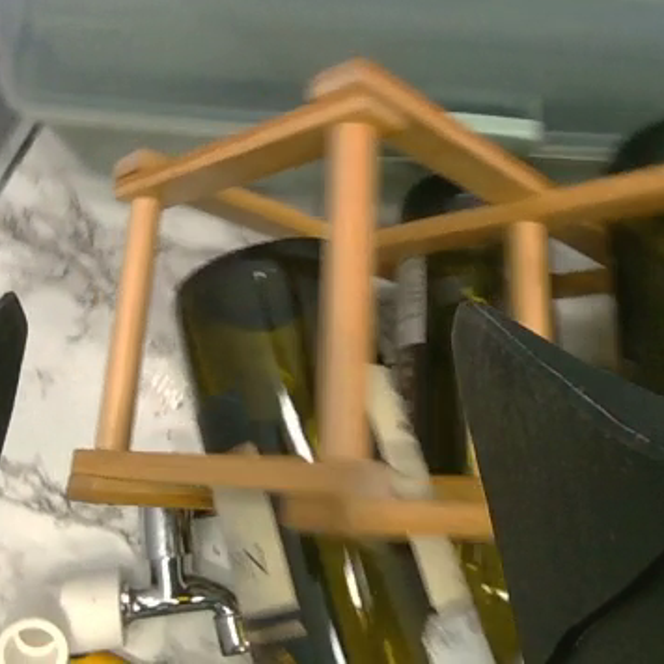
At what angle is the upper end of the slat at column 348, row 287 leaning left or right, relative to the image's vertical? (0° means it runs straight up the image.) 2° right
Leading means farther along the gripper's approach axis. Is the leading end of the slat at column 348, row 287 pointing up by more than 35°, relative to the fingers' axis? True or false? False
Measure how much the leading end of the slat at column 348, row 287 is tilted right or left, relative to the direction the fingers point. 4° right
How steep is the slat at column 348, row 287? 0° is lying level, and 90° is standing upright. 3°
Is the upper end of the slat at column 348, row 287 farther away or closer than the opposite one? Farther away
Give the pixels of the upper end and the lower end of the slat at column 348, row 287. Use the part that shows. column 352, row 122 and column 343, row 459
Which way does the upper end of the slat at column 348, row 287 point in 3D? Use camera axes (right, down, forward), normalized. (0.04, -0.99, 0.13)
